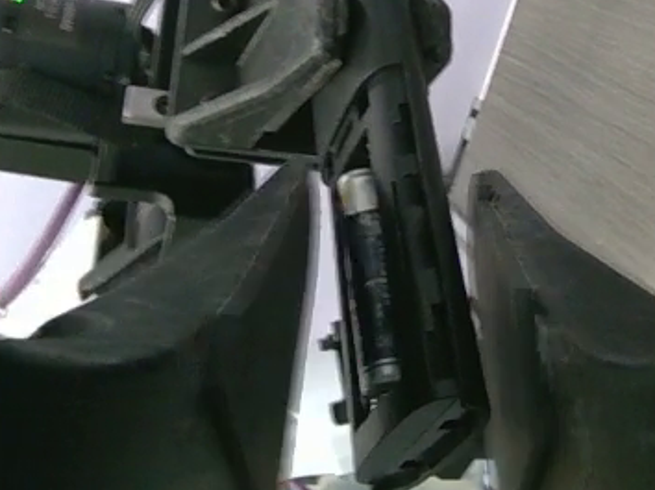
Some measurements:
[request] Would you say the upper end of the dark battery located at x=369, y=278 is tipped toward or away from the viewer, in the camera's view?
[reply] away
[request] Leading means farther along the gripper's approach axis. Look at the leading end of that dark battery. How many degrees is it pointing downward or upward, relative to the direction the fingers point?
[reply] 3 degrees up
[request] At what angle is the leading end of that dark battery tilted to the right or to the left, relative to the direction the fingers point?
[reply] 8 degrees left
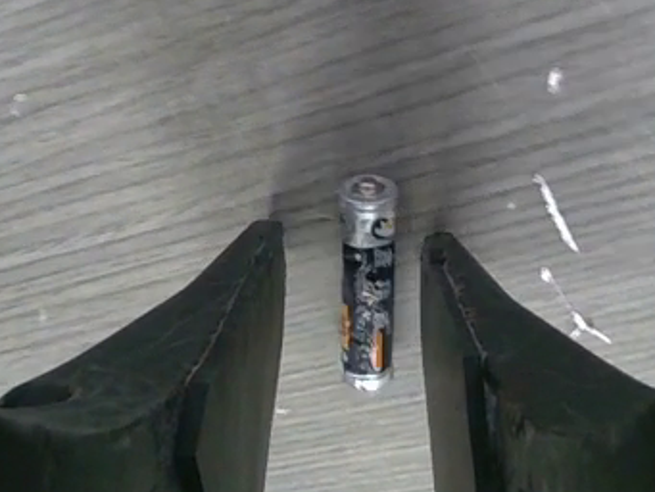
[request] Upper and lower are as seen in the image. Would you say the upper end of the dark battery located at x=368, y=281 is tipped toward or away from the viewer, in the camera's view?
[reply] toward
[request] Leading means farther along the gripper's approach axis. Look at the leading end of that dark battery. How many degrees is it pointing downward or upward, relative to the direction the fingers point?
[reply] 61 degrees up
